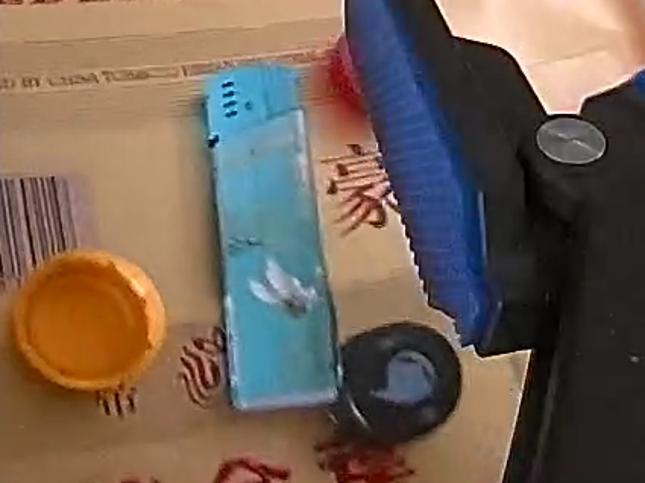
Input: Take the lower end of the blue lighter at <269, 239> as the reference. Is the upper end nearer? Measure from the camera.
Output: No
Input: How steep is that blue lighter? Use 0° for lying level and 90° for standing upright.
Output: 4°
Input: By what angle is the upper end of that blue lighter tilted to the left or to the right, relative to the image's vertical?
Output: Left by 6°
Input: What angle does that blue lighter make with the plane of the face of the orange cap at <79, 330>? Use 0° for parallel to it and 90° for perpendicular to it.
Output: 4°
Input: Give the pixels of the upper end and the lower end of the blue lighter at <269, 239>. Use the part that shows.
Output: <249, 64> and <287, 412>
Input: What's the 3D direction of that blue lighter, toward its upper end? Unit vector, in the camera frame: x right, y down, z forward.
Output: [-0.14, -0.96, 0.23]
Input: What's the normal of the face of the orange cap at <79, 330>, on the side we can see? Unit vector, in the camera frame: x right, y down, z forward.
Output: [0.40, -0.20, -0.90]
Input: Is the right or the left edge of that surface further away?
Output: Right
